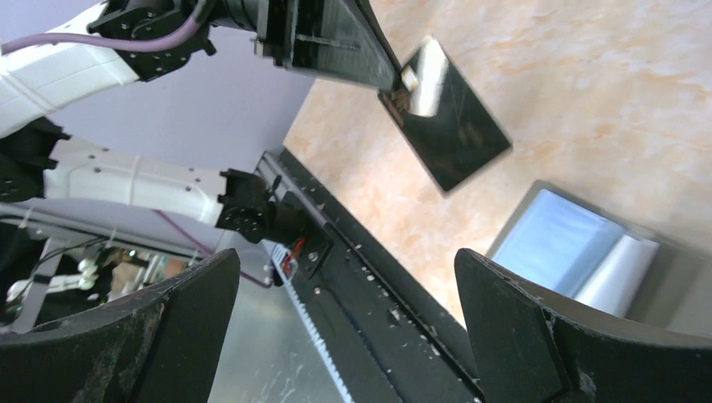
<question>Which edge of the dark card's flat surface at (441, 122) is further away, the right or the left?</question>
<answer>left</answer>
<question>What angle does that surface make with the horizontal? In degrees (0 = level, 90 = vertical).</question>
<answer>30 degrees</answer>
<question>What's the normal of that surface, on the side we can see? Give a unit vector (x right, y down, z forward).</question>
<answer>[-0.59, 0.14, -0.80]</answer>
